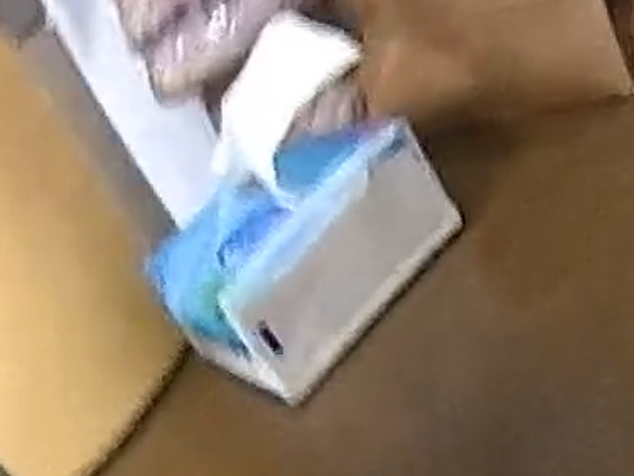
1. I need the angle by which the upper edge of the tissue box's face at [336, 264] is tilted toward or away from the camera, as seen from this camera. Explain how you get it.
Normal (right, down, forward): x=0.37, y=0.08, z=-0.92
Result: 6° toward
